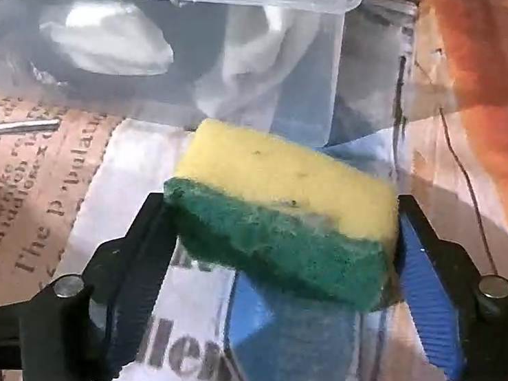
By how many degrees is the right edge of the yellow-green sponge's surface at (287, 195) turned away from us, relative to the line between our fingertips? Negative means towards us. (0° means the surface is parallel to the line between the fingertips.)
4
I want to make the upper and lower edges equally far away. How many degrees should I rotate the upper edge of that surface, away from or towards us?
Turn it towards us by 31°.
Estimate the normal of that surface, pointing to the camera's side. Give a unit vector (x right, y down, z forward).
x=0.02, y=-0.52, z=-0.85
